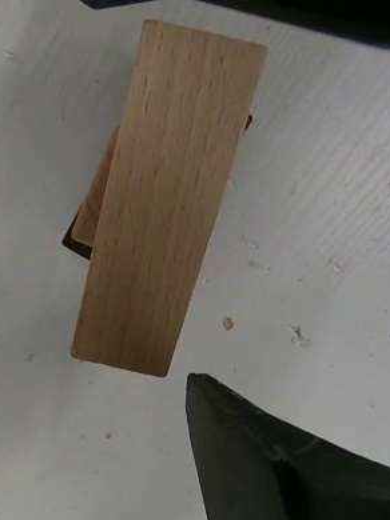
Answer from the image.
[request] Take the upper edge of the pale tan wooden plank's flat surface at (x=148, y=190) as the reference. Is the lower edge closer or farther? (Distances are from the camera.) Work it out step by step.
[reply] Normal (right, down, forward): [0.11, 0.29, -0.95]
Result: Farther
